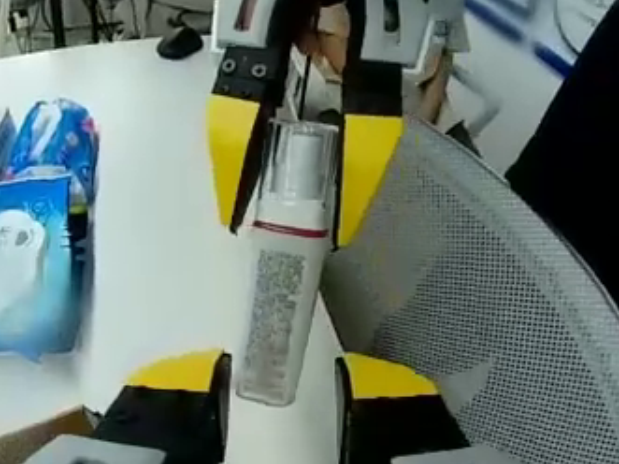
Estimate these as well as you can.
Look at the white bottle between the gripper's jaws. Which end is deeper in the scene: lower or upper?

lower

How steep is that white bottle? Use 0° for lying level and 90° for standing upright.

53°

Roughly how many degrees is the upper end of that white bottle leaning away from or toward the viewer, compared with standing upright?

37° away

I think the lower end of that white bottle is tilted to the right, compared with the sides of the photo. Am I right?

no

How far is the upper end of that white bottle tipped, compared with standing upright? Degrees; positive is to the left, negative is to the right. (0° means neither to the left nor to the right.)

5

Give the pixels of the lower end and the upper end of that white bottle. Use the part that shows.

(265, 403) and (306, 122)

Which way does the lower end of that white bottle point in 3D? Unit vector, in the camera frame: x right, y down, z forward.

x=-0.14, y=0.97, z=0.22

